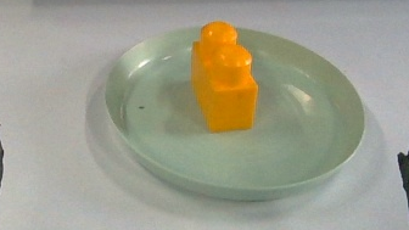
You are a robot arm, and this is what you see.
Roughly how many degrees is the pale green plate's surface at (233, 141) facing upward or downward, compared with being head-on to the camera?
45° up.
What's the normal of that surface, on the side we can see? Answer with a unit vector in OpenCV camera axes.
(0.07, -0.74, -0.67)
